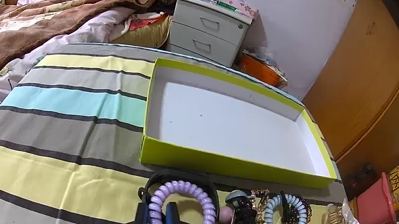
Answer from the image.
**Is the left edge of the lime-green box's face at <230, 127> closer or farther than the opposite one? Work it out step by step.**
Normal (right, down, forward): x=0.35, y=-0.72, z=-0.60
Result: closer

